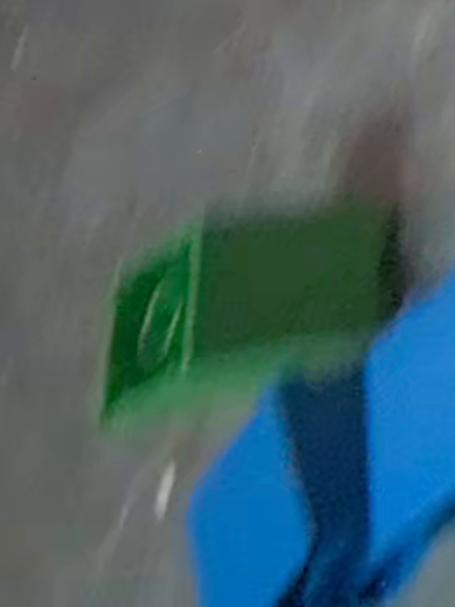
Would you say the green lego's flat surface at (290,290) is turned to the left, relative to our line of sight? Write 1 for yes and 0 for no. 0
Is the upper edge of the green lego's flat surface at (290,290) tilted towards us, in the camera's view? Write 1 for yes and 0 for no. 0
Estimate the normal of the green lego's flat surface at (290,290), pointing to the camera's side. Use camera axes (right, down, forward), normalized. [0.45, -0.28, -0.85]
